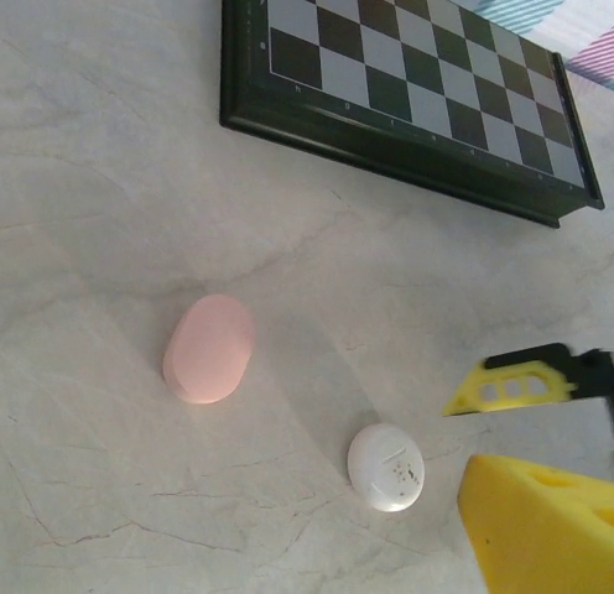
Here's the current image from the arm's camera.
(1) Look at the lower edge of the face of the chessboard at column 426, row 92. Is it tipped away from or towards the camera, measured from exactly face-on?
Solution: towards the camera
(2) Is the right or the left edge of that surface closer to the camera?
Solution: the left edge
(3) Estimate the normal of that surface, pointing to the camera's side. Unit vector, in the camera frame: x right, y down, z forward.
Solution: x=0.55, y=-0.30, z=-0.78
